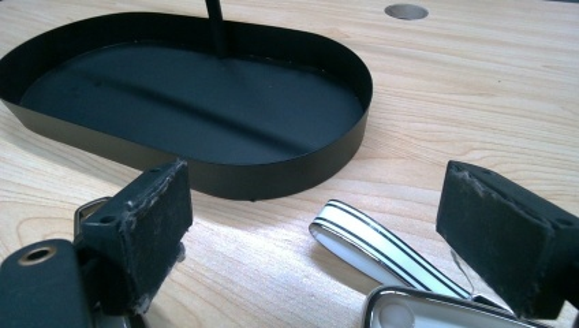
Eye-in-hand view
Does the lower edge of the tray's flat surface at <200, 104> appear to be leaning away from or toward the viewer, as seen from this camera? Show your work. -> Normal (right, down, forward): [-0.04, -0.66, -0.75]
Result: toward
